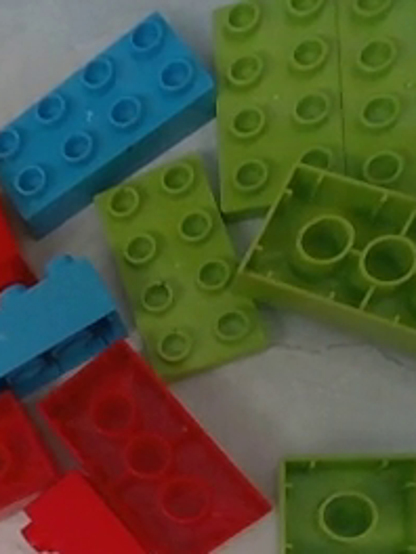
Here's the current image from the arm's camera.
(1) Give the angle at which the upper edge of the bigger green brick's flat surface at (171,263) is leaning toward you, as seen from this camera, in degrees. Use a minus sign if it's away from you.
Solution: -21
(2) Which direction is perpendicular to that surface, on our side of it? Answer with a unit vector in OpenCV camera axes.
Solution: x=-0.04, y=-0.34, z=-0.94
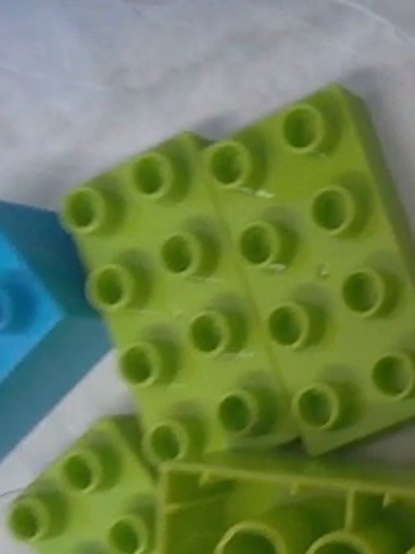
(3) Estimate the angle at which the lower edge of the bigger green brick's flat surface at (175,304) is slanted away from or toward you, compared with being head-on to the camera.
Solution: toward by 5 degrees
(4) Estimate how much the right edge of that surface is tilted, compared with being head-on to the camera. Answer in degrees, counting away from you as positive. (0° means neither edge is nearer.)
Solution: -40
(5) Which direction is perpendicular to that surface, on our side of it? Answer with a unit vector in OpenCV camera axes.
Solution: x=-0.61, y=-0.10, z=-0.78
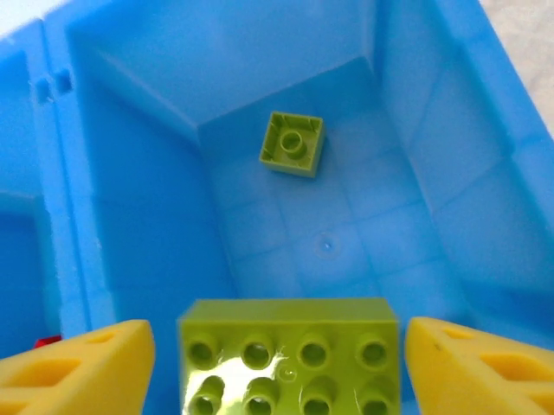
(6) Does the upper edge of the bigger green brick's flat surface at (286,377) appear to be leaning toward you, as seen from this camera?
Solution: yep
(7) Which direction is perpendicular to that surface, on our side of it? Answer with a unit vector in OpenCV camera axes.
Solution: x=-0.08, y=0.08, z=-0.99
